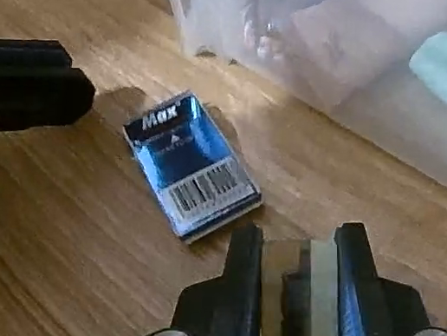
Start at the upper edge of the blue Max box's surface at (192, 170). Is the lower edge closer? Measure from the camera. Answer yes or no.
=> Yes
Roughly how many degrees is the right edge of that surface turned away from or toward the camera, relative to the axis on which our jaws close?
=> Toward the camera by 2°
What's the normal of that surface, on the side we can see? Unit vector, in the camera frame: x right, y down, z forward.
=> (-0.13, -0.54, -0.83)
